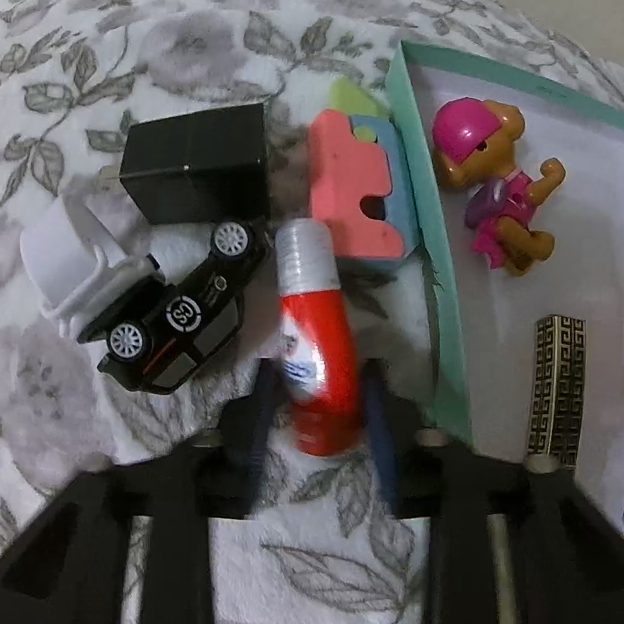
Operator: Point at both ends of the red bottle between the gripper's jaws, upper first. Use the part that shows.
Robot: (299, 219) and (335, 454)
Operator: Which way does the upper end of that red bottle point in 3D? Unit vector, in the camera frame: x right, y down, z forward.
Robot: [-0.15, -0.99, 0.04]
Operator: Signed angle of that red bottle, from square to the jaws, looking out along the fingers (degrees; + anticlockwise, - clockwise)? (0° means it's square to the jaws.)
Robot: 10
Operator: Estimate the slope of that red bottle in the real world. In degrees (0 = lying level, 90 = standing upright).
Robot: 10 degrees
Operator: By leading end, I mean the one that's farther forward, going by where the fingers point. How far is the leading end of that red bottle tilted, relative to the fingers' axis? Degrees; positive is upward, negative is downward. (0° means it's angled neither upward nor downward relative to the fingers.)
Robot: 67
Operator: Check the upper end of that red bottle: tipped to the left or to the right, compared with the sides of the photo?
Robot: to the left
